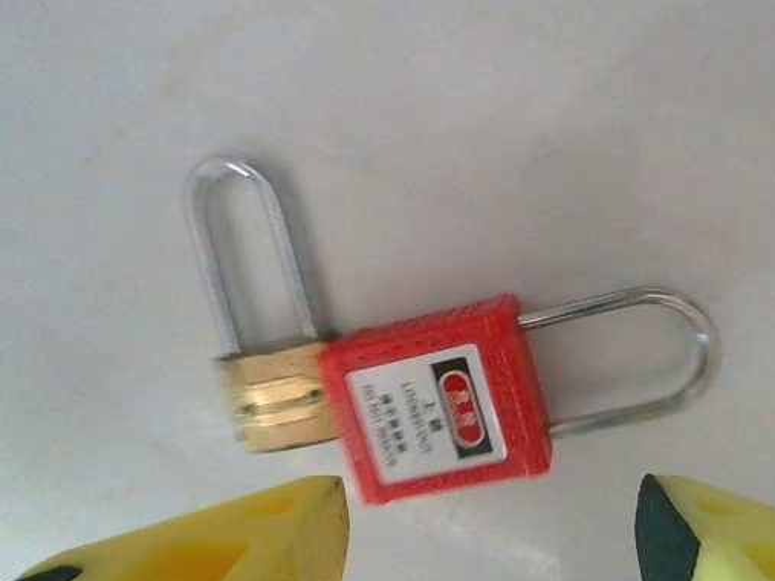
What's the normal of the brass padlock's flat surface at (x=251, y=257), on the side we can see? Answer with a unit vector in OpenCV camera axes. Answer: [-0.30, 0.17, -0.94]
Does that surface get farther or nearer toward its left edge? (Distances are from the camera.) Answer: farther
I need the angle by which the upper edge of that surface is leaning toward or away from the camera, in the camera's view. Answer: 8 degrees toward the camera
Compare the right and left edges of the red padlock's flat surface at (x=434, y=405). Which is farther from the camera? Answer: the left edge
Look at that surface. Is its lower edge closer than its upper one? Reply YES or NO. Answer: NO
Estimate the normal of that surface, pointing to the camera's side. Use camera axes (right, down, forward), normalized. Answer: [-0.30, 0.18, -0.94]
